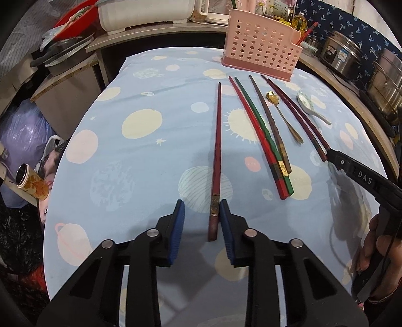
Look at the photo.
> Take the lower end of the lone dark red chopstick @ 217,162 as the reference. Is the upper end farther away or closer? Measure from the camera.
farther away
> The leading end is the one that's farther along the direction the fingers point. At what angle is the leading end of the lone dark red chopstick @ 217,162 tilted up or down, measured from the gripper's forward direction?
41 deg up
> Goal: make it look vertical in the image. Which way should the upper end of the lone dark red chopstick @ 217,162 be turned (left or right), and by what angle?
turn it 3 deg left
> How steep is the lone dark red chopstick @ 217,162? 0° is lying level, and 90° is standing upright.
1 deg
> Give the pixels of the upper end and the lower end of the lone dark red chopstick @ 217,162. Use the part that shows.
219,82 and 212,242
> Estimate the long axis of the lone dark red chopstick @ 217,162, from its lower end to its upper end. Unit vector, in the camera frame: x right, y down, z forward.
x=0.10, y=-0.83, z=0.55
